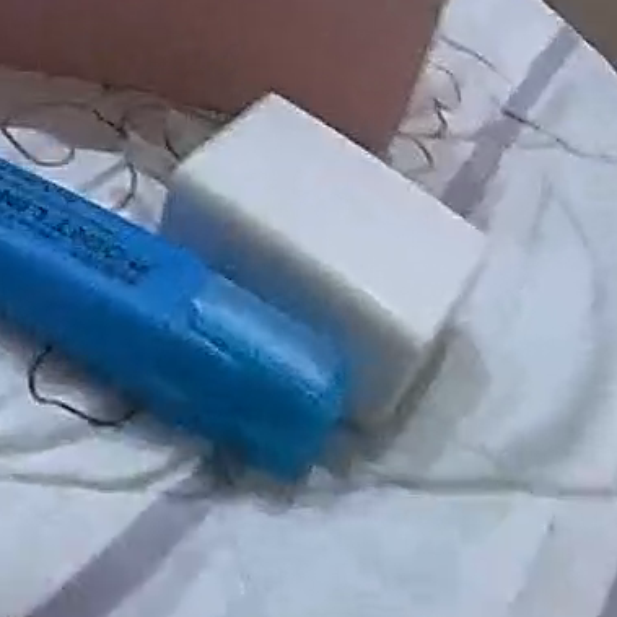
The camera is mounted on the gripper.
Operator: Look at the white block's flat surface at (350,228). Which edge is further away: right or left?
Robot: The right edge
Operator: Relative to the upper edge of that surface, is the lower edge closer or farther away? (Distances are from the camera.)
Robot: Closer
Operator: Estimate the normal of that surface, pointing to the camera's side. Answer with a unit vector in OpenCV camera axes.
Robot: [0.34, -0.68, -0.65]
